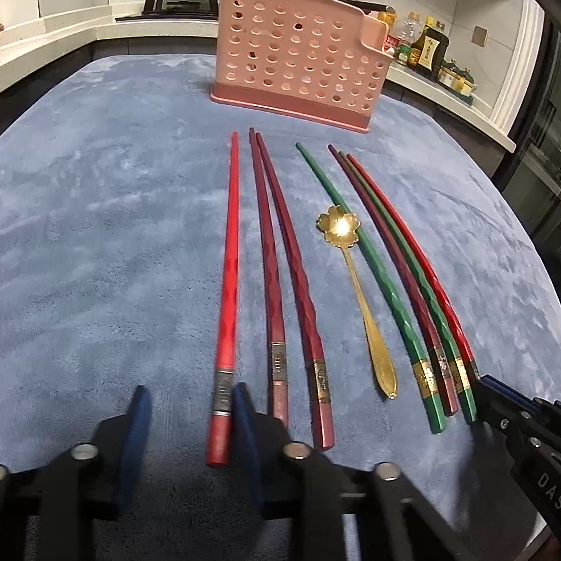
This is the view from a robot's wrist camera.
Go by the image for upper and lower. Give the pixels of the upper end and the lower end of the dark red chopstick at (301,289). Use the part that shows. (257,133) and (324,450)
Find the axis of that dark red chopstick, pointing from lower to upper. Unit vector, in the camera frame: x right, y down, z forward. (-0.14, -0.81, 0.57)
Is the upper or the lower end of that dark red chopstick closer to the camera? The lower end
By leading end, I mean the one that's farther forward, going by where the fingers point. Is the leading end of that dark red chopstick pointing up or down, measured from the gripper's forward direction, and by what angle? 44° up
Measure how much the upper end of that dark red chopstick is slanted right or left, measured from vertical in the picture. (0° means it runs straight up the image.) 12° left
